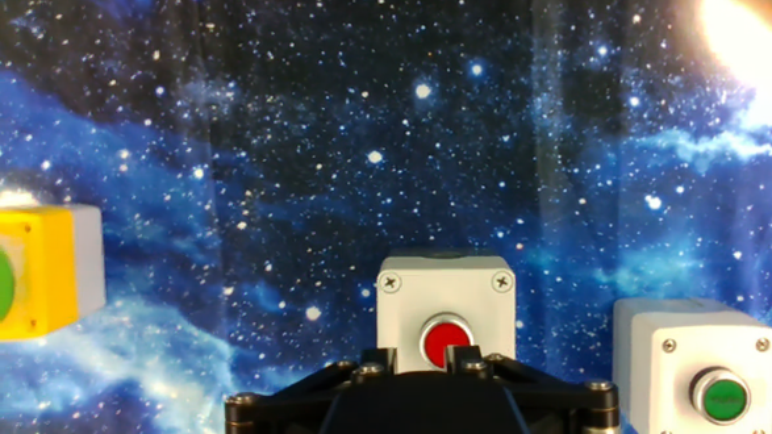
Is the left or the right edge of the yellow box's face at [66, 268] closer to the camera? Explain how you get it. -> Normal (right, down, forward): [1.00, -0.02, -0.08]
Result: left
